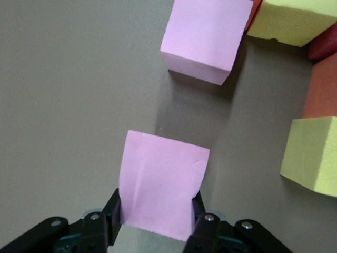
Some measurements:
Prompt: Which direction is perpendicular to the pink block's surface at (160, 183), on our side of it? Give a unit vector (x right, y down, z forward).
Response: [-0.05, -0.08, -1.00]

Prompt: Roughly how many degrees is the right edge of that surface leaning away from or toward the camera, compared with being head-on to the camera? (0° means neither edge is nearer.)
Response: 5° toward the camera

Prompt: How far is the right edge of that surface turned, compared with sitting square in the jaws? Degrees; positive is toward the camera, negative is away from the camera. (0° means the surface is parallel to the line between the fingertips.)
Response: 2

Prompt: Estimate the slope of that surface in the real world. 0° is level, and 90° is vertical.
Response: 7°

